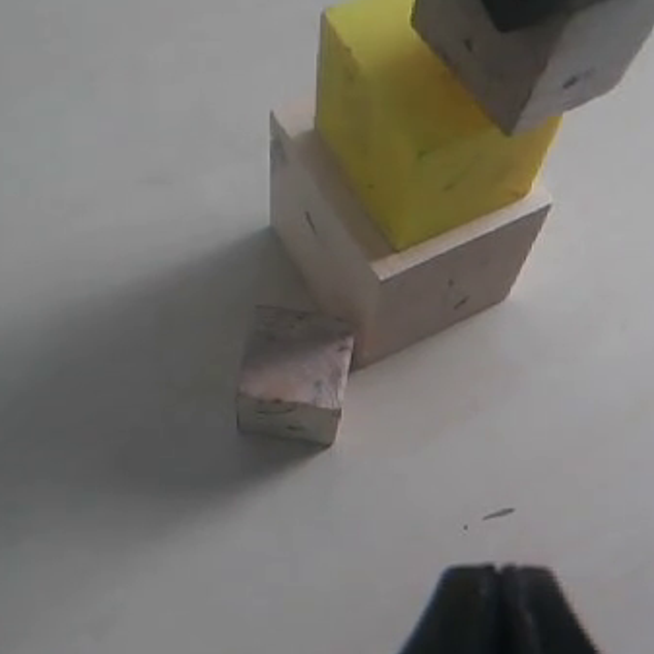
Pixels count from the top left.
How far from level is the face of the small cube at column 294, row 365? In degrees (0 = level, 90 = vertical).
1°

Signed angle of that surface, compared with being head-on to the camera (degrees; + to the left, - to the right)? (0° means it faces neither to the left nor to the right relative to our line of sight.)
-2

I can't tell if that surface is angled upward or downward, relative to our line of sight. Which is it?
up

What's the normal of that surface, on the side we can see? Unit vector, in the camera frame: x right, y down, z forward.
x=0.06, y=-0.46, z=-0.89

